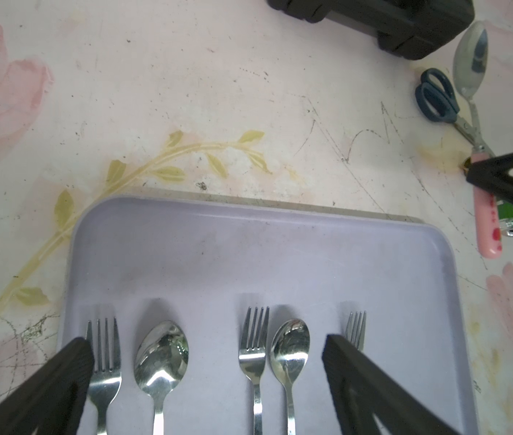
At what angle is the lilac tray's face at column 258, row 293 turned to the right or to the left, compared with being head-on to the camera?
27 deg right
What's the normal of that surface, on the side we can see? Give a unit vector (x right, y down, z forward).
[0.45, -0.16, -0.88]
